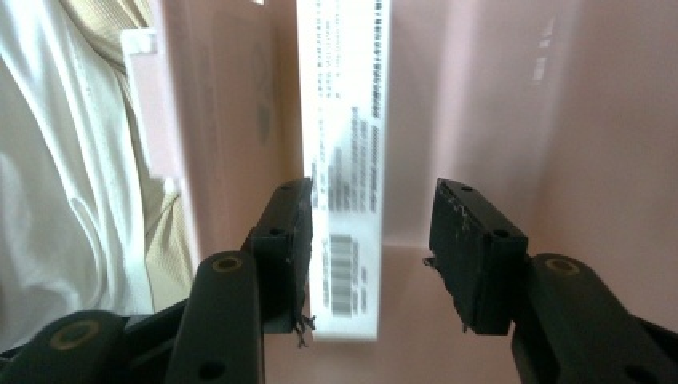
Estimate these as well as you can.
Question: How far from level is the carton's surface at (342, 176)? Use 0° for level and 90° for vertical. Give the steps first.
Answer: Normal (right, down, forward): [-0.10, 0.36, -0.93]
Up: [-0.15, 0.36, -0.92]
Result: 3 degrees

